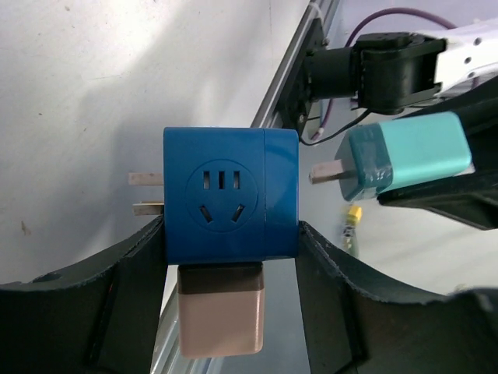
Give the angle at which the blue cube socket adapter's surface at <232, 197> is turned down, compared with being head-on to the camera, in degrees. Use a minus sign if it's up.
2

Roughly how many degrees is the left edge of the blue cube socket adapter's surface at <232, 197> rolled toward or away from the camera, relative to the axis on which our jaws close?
toward the camera by 9 deg

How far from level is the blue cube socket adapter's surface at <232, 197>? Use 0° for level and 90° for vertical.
53 deg

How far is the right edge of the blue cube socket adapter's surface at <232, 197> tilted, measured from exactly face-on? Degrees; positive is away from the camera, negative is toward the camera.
6

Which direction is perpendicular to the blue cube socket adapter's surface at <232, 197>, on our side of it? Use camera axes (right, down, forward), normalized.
x=0.16, y=-0.01, z=-0.99

